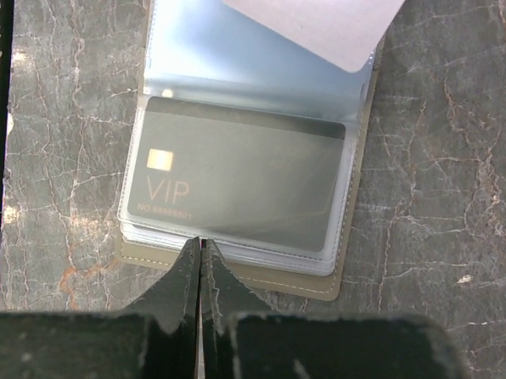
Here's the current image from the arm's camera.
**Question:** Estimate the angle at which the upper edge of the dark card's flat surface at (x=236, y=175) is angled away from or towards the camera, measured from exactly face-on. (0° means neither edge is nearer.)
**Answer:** Away from the camera by 3°

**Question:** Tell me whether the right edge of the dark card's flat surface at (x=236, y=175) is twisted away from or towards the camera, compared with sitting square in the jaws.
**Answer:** Towards the camera

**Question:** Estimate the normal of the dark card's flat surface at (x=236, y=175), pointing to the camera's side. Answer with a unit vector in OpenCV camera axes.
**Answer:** [-0.04, -0.02, -1.00]

